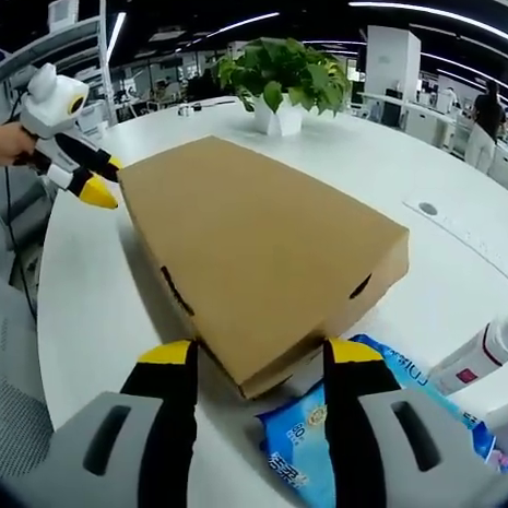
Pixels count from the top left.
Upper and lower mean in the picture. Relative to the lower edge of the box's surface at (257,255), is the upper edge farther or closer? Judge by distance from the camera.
farther

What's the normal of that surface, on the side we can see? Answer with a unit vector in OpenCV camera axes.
(-0.08, -0.68, -0.73)

